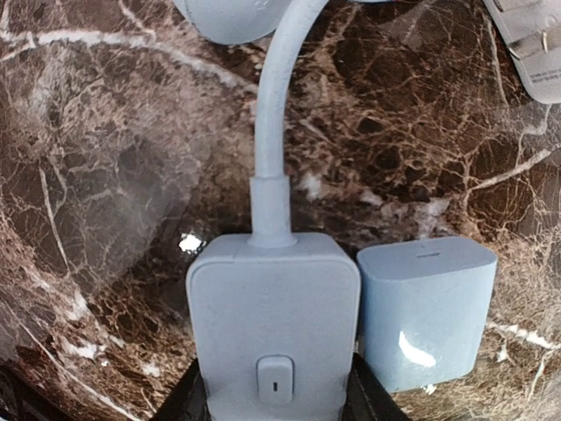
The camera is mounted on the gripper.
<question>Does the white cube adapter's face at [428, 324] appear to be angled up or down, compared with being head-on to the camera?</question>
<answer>down</answer>
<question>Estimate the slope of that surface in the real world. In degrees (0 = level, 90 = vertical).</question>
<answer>2 degrees</answer>
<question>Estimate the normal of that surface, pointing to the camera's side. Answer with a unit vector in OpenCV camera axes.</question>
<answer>(-0.02, 0.17, -0.99)</answer>
